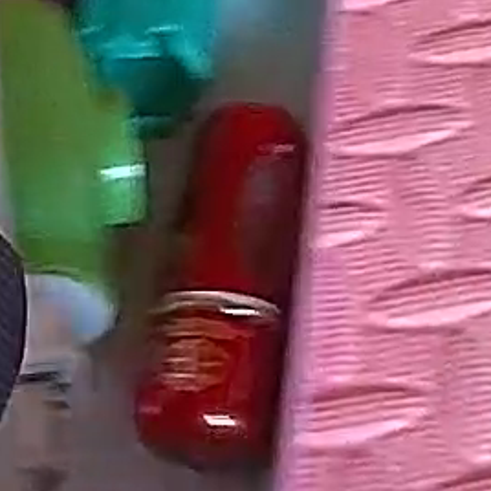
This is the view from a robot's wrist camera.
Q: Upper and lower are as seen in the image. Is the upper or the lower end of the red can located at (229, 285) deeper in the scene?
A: upper
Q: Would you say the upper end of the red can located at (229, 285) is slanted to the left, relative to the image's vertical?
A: no
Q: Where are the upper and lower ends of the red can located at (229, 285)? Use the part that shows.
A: (261, 104) and (197, 465)
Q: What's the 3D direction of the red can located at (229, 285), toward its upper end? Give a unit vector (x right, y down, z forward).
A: x=0.15, y=-0.87, z=0.46
